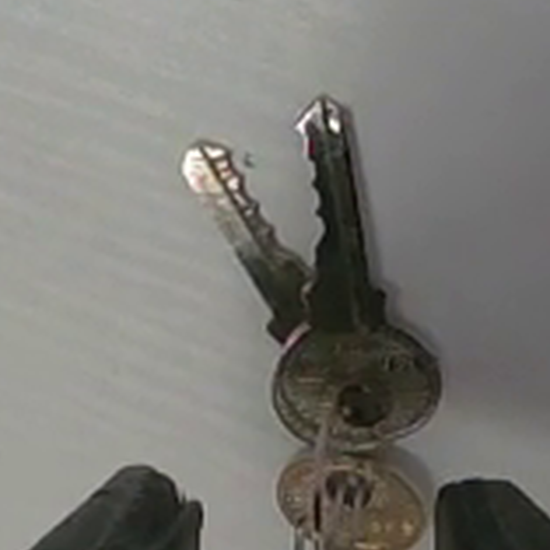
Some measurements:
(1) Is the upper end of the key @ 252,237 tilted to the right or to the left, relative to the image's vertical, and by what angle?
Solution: 32° left
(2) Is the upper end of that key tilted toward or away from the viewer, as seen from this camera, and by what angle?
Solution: 13° toward
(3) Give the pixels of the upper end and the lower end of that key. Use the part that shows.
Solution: 194,146 and 309,327
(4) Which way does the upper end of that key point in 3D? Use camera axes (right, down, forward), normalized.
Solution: (-0.52, -0.81, -0.26)
